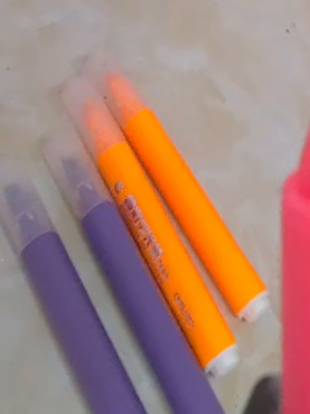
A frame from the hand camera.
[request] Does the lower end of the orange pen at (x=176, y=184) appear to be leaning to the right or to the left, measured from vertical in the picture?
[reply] Right
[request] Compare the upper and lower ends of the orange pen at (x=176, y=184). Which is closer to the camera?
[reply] Lower
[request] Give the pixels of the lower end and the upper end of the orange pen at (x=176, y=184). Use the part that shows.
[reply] (x=258, y=319) and (x=96, y=52)
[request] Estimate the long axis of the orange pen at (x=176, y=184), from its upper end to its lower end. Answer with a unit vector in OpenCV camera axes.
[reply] x=0.52, y=0.79, z=-0.33
